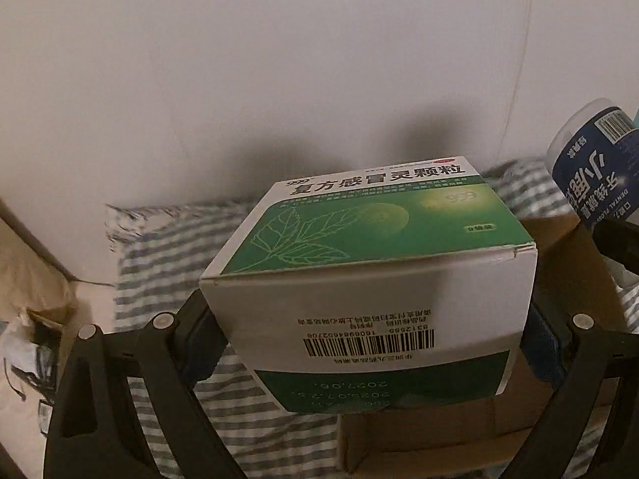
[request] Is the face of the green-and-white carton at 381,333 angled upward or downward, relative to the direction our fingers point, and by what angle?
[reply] 2 deg down
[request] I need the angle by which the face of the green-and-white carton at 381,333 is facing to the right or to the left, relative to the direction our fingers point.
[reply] 2 deg left
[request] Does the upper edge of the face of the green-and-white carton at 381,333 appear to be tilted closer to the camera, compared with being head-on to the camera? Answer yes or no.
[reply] Yes
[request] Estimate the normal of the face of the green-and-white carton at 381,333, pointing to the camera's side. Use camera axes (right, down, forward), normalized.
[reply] x=-0.18, y=0.50, z=-0.85
